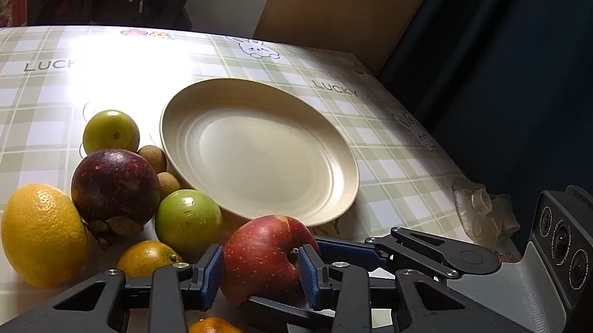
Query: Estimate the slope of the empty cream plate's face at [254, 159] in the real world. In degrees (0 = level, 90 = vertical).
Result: 2 deg
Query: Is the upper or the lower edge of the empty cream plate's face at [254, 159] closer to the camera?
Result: lower
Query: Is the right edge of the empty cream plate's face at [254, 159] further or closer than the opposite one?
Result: further
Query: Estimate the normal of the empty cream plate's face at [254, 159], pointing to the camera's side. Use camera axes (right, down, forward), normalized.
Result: (0.43, -0.64, -0.63)
